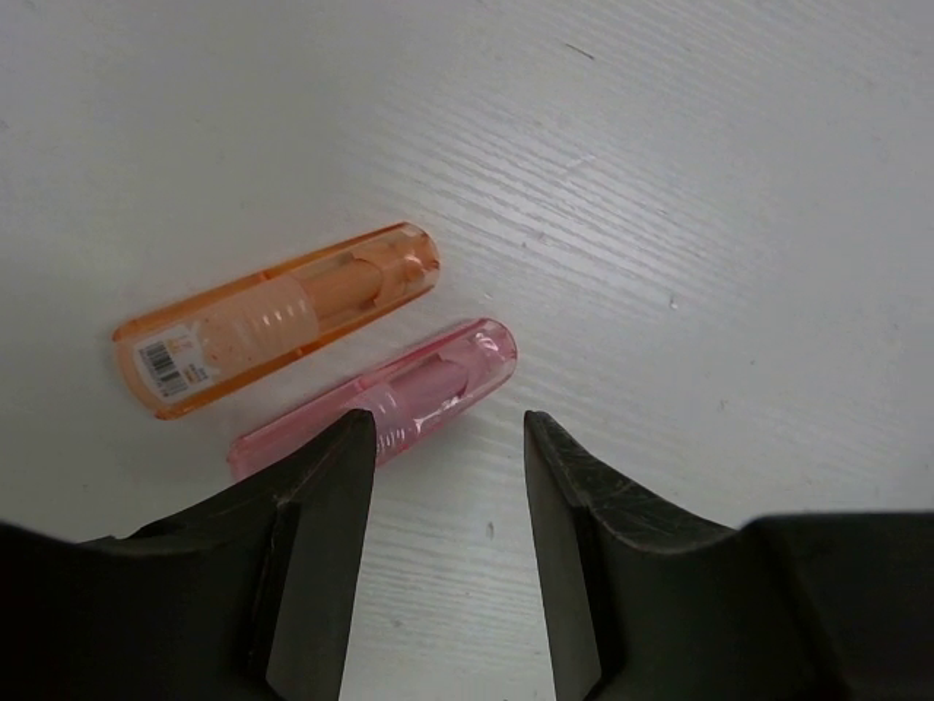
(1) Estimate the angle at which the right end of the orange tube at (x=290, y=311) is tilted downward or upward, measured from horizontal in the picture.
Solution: 23 deg up
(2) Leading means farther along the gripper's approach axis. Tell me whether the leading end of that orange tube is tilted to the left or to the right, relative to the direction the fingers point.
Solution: right
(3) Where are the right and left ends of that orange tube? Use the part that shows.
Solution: (x=435, y=248) and (x=126, y=382)
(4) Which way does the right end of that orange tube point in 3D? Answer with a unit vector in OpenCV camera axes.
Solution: (0.88, -0.42, 0.22)
